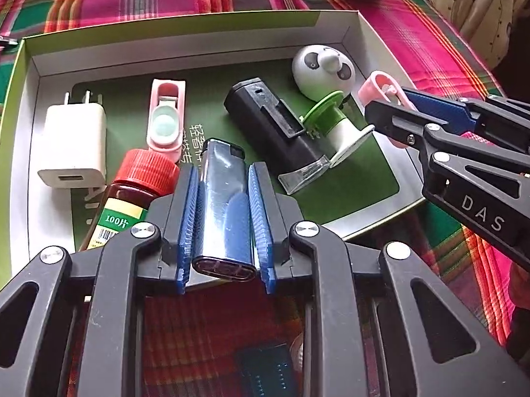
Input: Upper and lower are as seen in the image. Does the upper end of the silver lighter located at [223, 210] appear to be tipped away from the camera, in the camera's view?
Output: Yes.
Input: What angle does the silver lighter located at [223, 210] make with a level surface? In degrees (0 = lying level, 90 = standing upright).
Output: 23 degrees.
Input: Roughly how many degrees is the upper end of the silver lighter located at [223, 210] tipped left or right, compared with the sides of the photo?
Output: 0 degrees.
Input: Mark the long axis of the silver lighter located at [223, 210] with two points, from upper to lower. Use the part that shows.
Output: [223, 138] and [223, 281]
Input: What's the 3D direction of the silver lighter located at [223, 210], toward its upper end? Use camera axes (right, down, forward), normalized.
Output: [-0.11, -0.73, 0.68]
